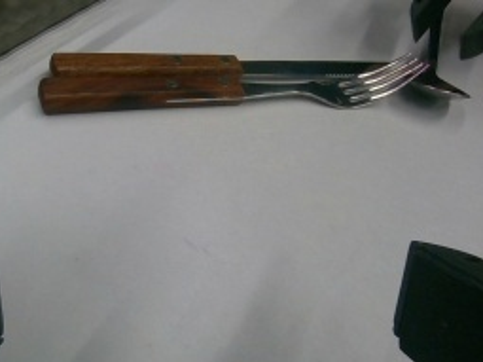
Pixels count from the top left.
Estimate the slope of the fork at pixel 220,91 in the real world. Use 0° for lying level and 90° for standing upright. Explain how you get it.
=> Ends: right 423,91; left 39,93
Axis, left to right (right, down, forward): x=0.88, y=-0.06, z=0.47
Up: x=0.28, y=-0.66, z=-0.70
Result: 2 degrees
